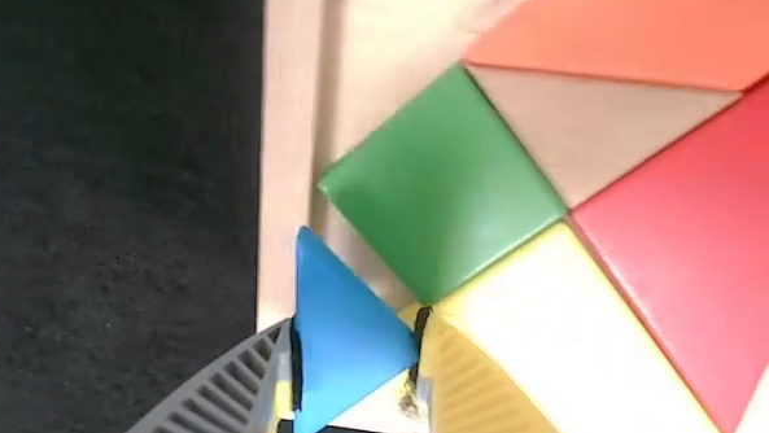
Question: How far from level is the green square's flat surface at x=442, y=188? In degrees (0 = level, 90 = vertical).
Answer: 3°

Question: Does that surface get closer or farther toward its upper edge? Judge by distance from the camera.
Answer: Closer

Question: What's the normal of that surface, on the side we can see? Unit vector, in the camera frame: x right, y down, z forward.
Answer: (-0.03, 0.34, -0.94)

